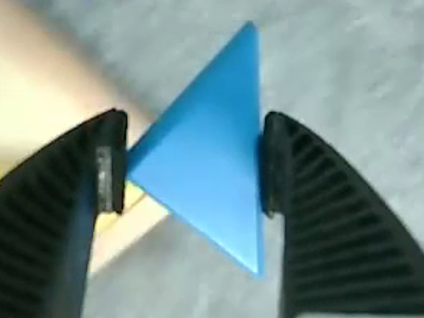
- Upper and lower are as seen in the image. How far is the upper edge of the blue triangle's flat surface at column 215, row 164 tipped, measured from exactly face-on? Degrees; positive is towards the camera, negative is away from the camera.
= 8
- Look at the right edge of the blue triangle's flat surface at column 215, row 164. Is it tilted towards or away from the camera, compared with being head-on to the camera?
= away
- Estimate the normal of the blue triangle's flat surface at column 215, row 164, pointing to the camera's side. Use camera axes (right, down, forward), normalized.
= [0.16, 0.13, -0.98]
